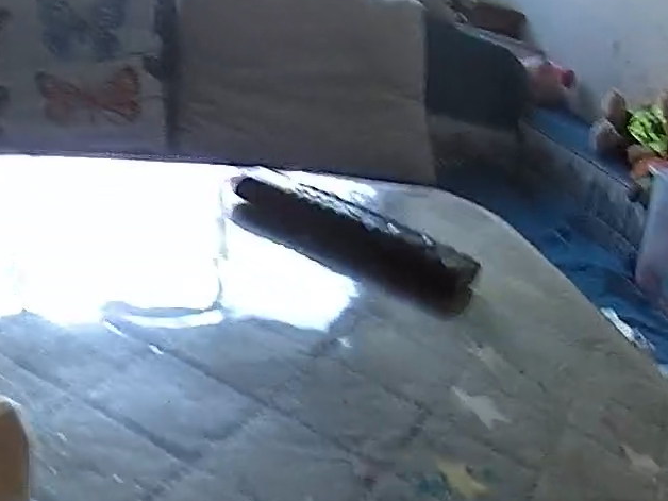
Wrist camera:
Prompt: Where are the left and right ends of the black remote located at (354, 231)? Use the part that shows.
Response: (233, 179) and (473, 288)

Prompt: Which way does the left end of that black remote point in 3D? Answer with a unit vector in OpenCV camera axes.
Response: (-0.83, -0.37, 0.41)

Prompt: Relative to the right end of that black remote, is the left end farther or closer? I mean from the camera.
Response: farther

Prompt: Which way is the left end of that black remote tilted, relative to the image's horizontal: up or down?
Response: up

